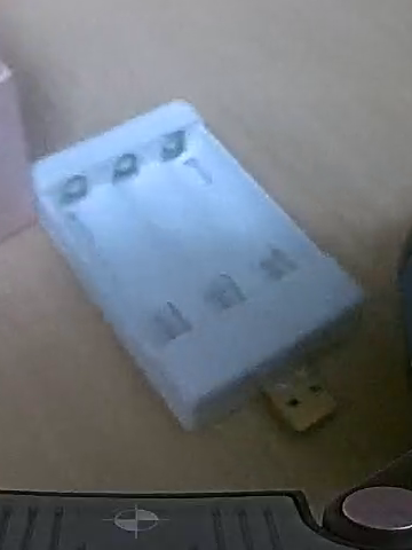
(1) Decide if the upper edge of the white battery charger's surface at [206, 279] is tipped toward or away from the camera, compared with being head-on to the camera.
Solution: away
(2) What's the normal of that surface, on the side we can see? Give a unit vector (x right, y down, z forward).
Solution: x=-0.02, y=-0.57, z=-0.82
